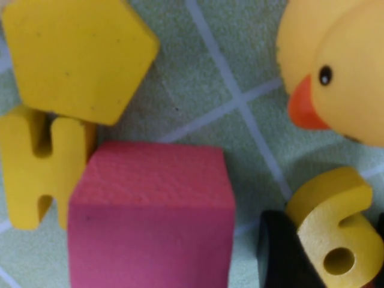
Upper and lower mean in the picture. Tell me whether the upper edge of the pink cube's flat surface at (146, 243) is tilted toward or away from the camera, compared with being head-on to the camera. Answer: Toward
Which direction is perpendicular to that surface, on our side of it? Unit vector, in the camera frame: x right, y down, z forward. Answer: [0.04, 0.30, -0.95]
